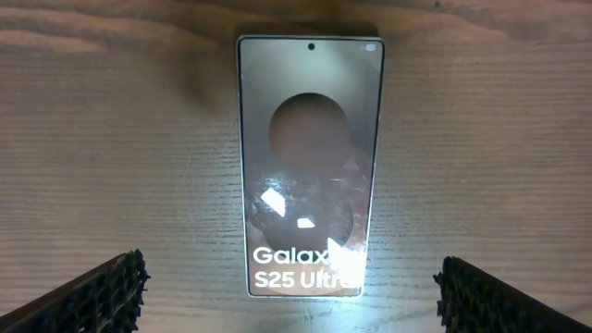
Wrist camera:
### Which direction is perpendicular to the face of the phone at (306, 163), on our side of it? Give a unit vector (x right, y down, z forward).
[0.03, 0.30, -0.95]

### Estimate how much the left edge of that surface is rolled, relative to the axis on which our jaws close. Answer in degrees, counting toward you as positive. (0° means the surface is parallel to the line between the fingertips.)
2

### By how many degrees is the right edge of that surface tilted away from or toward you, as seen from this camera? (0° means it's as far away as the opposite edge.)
Away from me by 4 deg.

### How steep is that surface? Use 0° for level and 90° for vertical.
1 deg.

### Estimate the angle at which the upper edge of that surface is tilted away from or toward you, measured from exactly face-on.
Toward me by 17 deg.

